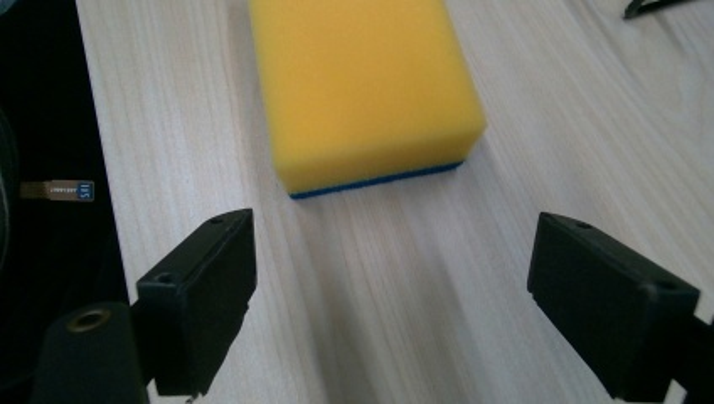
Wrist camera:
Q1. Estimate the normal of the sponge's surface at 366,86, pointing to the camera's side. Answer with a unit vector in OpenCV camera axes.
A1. x=0.01, y=-0.26, z=-0.96

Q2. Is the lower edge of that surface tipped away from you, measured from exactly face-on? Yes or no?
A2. no

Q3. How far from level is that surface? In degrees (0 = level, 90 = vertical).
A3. 0°

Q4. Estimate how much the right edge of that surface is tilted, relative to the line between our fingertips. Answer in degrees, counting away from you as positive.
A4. 0

